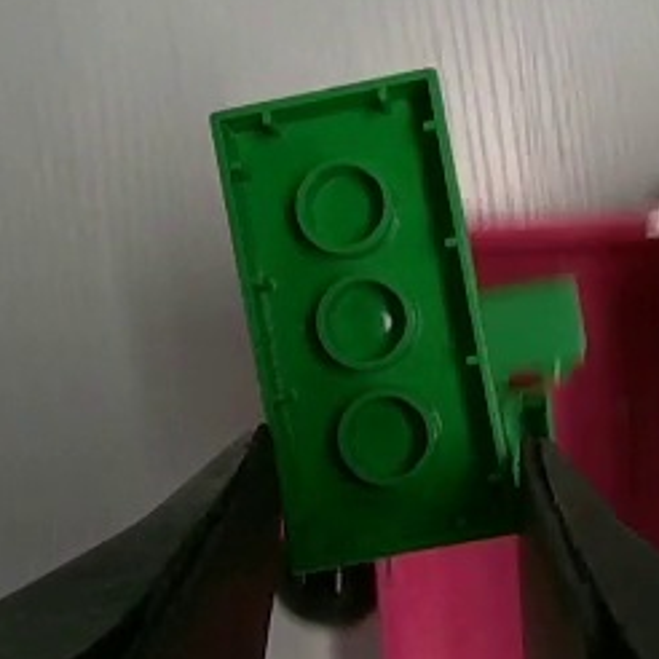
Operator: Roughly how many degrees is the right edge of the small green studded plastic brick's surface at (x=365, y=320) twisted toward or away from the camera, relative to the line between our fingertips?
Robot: away from the camera by 3°
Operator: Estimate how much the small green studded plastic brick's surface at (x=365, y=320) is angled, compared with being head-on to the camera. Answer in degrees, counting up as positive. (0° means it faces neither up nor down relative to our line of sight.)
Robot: 2
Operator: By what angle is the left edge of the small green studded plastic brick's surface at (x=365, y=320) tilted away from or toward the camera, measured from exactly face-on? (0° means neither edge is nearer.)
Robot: away from the camera by 1°
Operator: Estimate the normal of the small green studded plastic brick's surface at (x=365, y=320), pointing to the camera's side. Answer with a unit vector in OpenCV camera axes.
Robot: [-0.05, -0.03, -1.00]
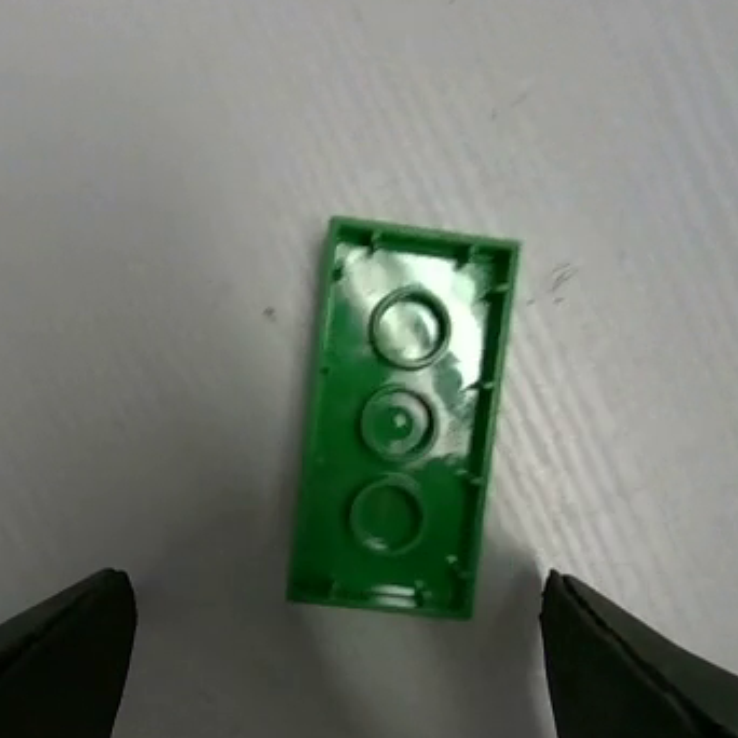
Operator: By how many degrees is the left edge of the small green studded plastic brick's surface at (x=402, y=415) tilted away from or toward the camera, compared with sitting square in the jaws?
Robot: toward the camera by 1°
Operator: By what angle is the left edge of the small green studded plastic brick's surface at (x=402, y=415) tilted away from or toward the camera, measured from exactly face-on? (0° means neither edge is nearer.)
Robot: toward the camera by 3°
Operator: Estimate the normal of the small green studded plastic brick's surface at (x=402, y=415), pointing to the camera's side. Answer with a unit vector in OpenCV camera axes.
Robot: [0.02, -0.04, -1.00]
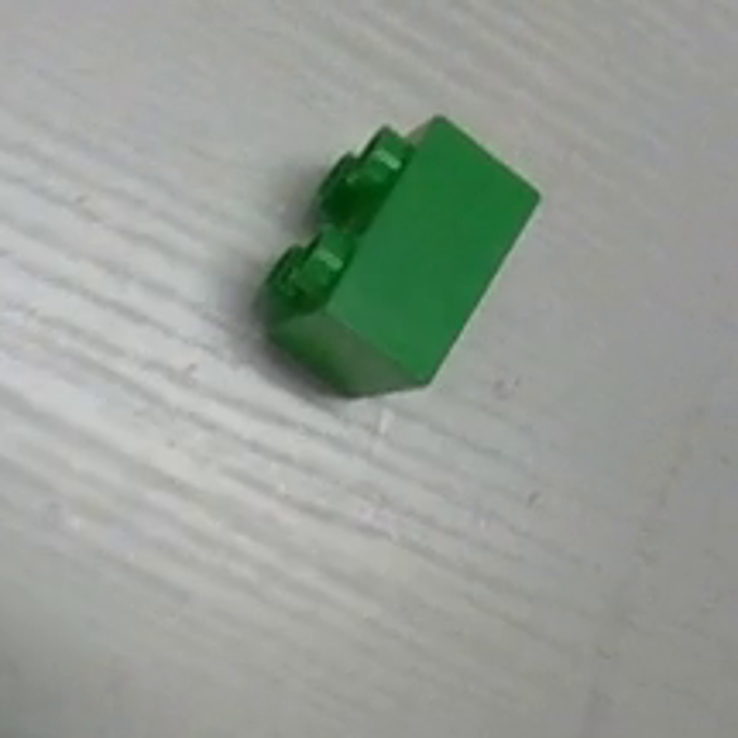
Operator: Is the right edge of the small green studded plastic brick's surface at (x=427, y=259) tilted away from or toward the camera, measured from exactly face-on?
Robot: away from the camera
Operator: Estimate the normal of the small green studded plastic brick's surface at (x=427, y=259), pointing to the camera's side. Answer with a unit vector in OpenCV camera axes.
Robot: [0.33, -0.08, -0.94]
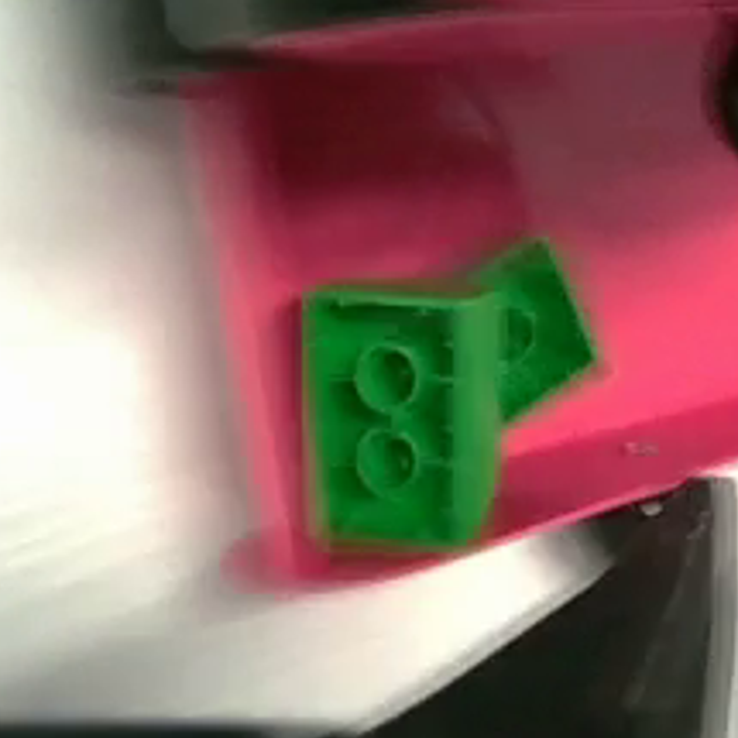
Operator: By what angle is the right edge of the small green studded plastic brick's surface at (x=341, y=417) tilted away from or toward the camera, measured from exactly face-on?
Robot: toward the camera by 9°
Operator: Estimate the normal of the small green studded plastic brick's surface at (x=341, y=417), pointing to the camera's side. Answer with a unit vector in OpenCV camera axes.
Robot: [-0.14, 0.08, -0.99]
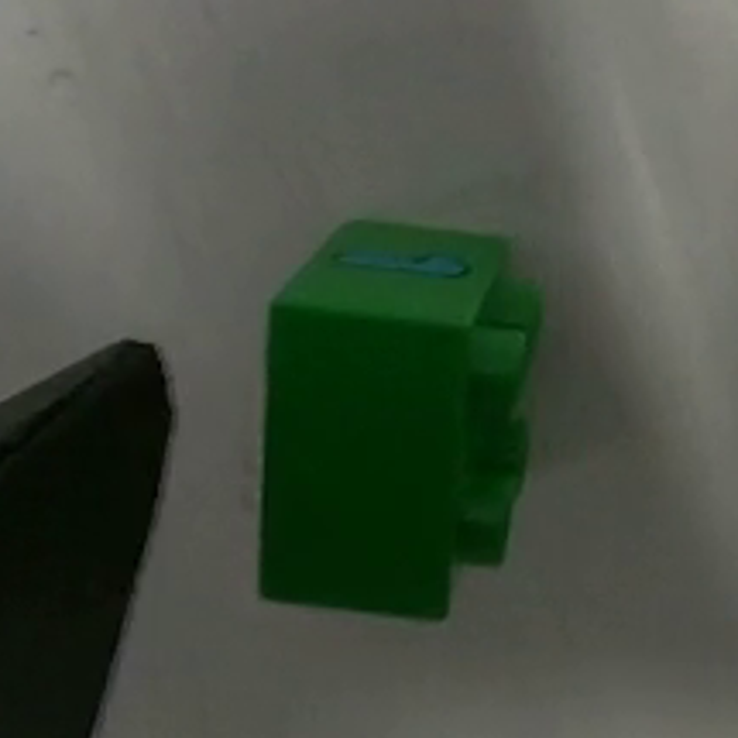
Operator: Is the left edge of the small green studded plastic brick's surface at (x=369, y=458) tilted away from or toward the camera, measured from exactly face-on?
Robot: away from the camera
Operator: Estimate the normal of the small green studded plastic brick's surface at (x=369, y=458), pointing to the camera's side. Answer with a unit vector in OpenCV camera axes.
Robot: [-0.20, 0.33, -0.92]
